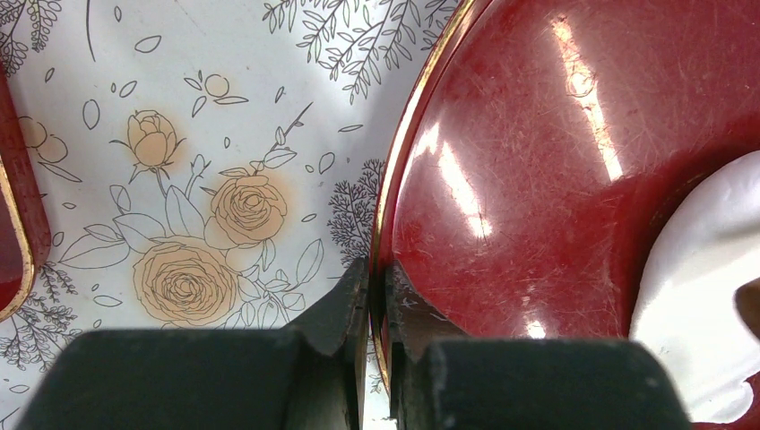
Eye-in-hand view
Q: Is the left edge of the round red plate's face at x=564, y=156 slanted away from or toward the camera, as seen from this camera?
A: toward
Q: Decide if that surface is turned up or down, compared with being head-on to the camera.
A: down
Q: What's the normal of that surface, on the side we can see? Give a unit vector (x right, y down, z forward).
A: (0.10, 0.31, -0.94)
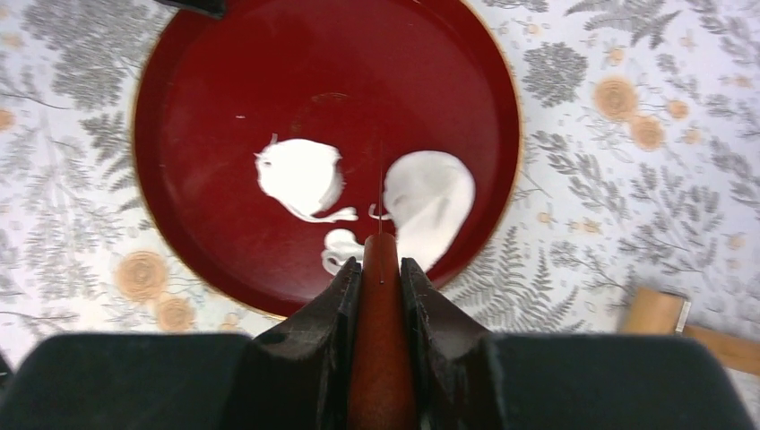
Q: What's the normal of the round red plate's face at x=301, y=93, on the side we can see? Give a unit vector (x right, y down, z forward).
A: (0.05, -0.13, -0.99)
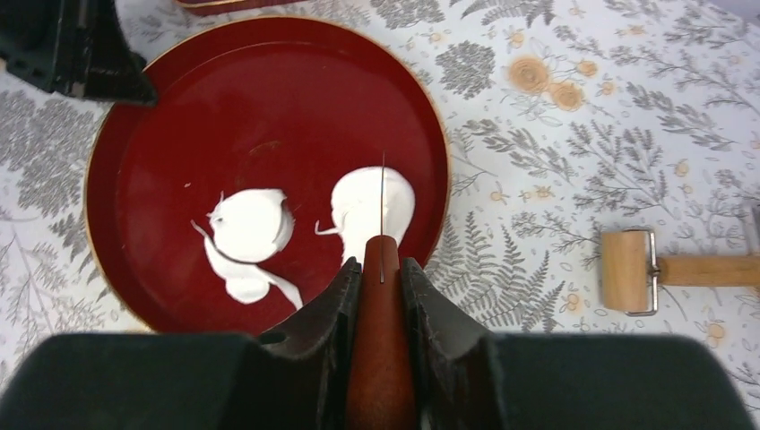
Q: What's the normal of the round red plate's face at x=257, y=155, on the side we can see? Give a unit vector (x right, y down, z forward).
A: (-0.01, -0.25, -0.97)
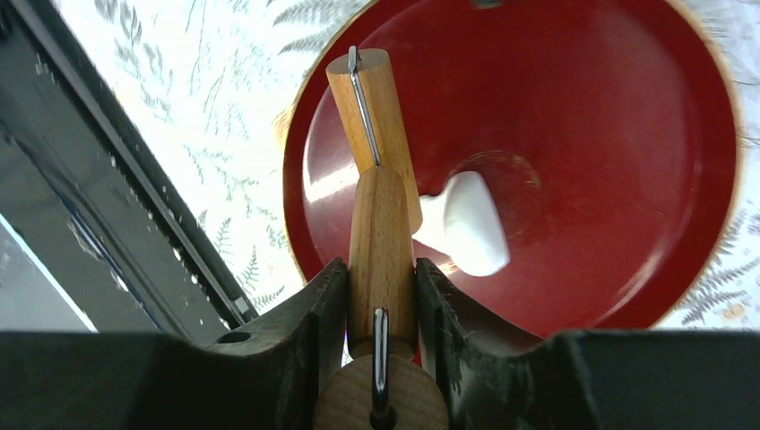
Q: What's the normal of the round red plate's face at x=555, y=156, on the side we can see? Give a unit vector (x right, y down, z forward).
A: (-0.10, 0.32, -0.94)
